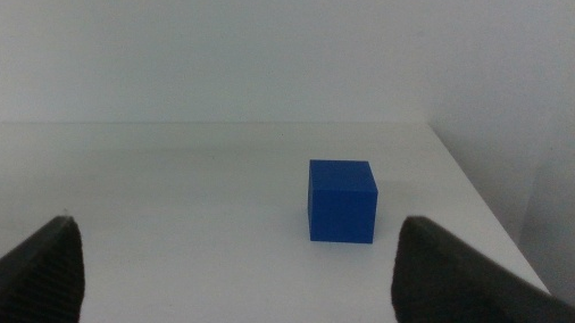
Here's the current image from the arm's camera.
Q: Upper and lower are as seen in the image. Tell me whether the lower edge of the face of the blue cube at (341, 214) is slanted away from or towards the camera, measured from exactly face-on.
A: away
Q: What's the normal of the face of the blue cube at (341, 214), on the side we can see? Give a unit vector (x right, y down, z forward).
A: x=0.02, y=0.47, z=-0.88
